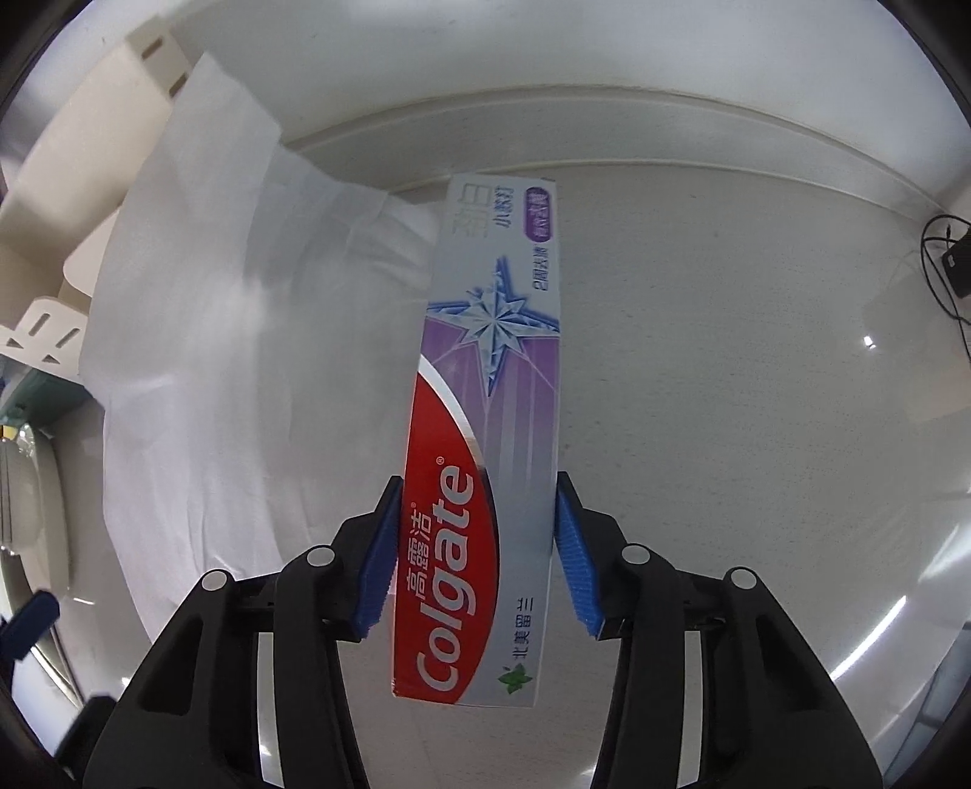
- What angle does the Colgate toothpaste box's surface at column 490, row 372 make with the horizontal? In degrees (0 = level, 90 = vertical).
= 6 degrees.
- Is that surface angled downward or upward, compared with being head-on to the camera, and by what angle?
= 19 degrees upward.
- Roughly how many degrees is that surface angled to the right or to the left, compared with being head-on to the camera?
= 2 degrees to the right.
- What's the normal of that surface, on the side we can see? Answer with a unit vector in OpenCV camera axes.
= [0.02, -0.28, -0.96]
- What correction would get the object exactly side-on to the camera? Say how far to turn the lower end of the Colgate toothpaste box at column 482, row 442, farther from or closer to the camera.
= Turn it 18 degrees farther from the camera.
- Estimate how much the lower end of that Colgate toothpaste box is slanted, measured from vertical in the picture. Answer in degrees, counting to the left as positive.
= 4
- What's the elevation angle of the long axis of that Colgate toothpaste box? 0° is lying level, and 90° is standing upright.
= 6 degrees.
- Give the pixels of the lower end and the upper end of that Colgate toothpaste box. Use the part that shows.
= column 465, row 706 and column 500, row 176
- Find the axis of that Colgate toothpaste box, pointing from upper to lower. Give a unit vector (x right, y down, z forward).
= [-0.06, 0.95, -0.30]
